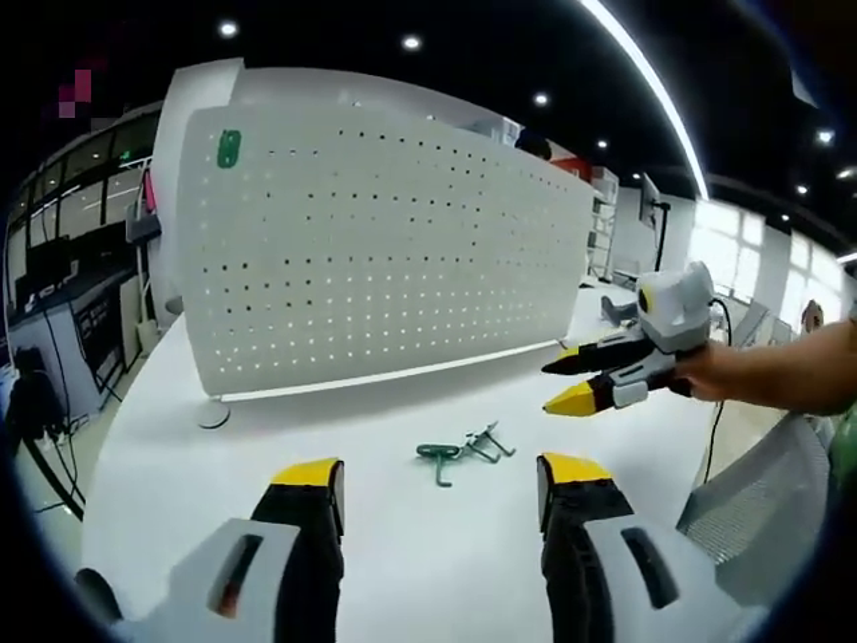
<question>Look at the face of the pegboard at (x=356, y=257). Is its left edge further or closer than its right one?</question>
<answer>Closer.</answer>
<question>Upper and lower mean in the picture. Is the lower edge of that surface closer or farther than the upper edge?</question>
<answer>Farther.</answer>
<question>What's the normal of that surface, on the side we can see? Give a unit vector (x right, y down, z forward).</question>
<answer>(0.47, 0.35, -0.81)</answer>
